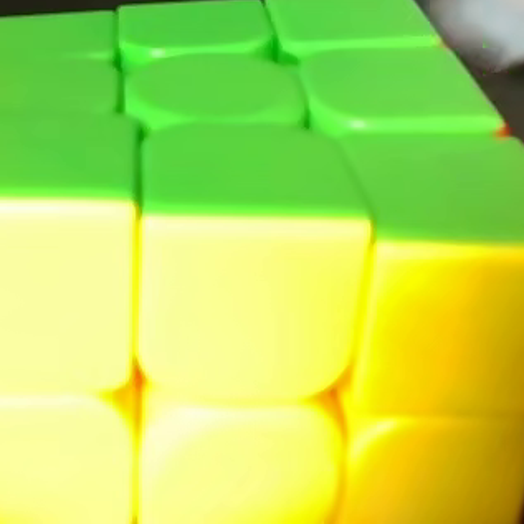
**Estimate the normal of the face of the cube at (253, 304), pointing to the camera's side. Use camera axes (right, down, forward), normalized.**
x=0.08, y=0.58, z=-0.81

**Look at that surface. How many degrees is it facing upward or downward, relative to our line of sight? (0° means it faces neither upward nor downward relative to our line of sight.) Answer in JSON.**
{"direction": "down", "degrees": 38}

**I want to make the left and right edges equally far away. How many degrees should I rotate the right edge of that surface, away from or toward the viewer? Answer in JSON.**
{"turn": "toward", "degrees": 5}

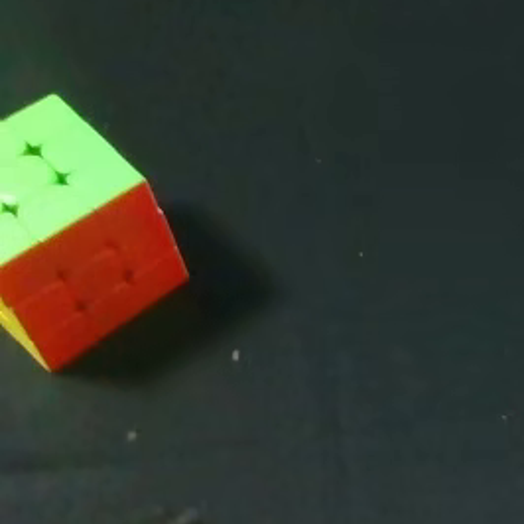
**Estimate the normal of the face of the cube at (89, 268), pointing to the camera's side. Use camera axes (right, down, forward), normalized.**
x=0.60, y=0.50, z=-0.63

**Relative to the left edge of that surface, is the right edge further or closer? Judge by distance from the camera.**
further

